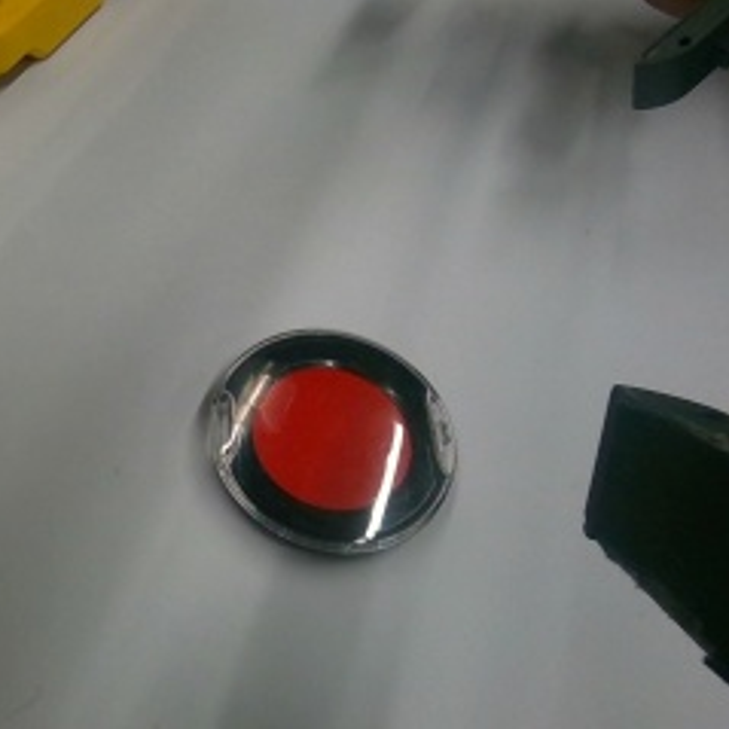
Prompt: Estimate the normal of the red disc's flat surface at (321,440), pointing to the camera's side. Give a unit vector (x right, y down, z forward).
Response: (0.25, -0.55, -0.80)

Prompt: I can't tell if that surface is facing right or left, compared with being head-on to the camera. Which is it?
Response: Right.

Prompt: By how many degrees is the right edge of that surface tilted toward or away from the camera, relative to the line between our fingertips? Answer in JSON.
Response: {"direction": "away", "degrees": 4}

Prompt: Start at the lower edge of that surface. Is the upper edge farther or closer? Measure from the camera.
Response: Farther.

